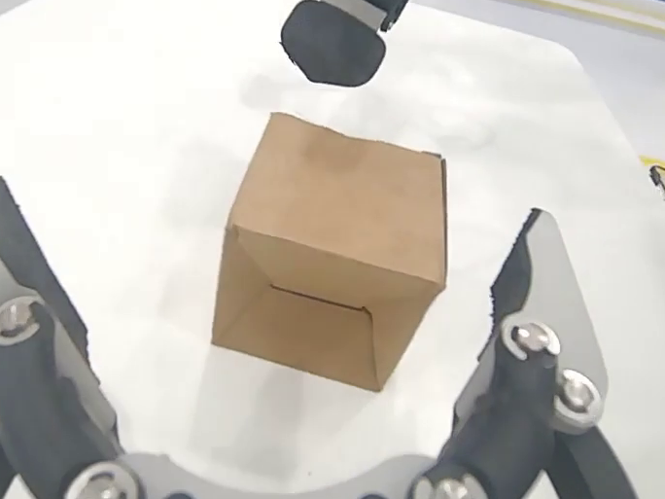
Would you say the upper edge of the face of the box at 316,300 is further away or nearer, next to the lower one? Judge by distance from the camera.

nearer

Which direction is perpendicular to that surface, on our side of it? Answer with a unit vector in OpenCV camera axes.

(-0.13, 0.71, -0.69)

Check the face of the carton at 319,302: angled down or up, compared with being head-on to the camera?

down

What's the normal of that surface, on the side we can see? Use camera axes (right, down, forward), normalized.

(-0.13, 0.71, -0.69)

